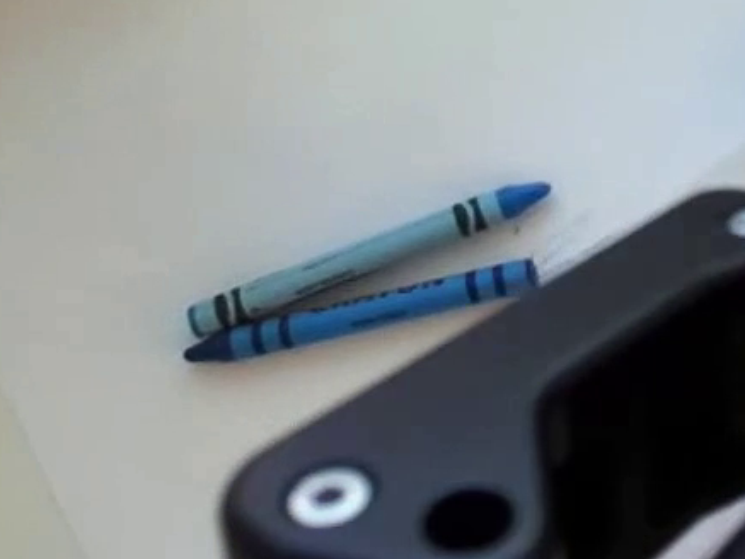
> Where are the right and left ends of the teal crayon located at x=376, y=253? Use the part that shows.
x=549, y=186 and x=187, y=325
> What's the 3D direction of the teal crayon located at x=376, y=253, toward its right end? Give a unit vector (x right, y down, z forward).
(0.91, -0.33, -0.25)
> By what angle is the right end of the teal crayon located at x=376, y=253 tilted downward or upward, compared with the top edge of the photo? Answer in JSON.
{"direction": "up", "degrees": 21}
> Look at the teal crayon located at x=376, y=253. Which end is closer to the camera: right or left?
right
